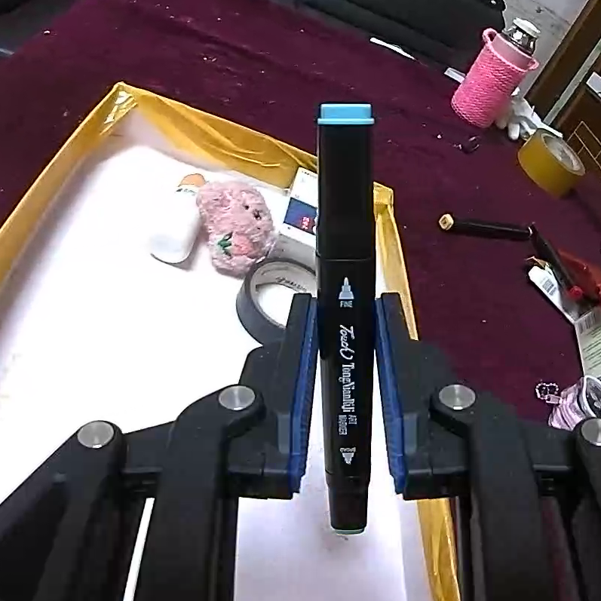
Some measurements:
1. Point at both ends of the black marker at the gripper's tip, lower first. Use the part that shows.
<350, 535> and <343, 102>
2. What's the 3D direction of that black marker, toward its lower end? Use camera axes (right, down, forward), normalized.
x=0.04, y=0.92, z=0.39
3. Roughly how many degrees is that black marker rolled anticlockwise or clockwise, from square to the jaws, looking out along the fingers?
Anticlockwise by 1°.
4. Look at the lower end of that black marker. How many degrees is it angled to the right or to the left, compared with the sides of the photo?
To the right by 1°.
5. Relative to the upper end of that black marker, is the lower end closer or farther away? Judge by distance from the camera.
Farther away.
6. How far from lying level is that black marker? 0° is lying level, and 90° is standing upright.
52°.
